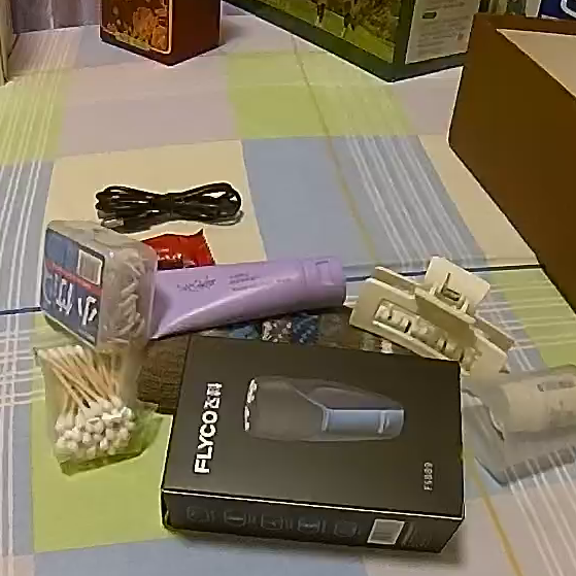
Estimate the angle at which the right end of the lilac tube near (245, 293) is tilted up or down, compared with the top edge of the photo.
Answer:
up by 8°
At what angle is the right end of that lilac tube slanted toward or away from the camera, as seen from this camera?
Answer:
away from the camera by 4°
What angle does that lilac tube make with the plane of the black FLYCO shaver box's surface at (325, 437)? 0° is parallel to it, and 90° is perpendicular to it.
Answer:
1°
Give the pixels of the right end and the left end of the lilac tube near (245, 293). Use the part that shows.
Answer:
(345, 280) and (145, 309)
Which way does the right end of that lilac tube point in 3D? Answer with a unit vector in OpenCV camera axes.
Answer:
[0.98, -0.13, 0.12]
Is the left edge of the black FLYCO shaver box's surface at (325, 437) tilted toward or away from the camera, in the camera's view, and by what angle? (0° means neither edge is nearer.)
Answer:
toward the camera by 5°
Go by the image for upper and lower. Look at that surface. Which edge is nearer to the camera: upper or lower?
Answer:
the lower edge
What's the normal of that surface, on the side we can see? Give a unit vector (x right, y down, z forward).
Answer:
[0.04, -0.61, -0.79]
